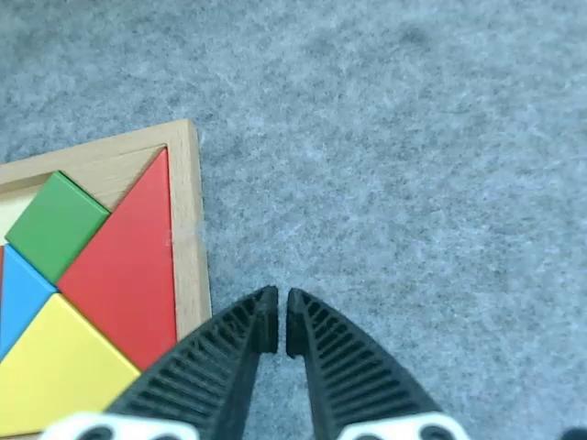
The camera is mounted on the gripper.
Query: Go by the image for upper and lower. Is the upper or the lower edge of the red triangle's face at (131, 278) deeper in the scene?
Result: Upper.
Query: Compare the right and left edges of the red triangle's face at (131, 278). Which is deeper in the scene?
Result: Left.
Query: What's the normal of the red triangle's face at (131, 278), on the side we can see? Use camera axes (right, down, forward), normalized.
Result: x=-0.20, y=-0.25, z=-0.95
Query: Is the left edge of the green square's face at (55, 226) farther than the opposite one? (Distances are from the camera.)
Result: Yep.
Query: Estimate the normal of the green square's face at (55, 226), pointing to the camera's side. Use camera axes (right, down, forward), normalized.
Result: x=-0.22, y=-0.25, z=-0.94
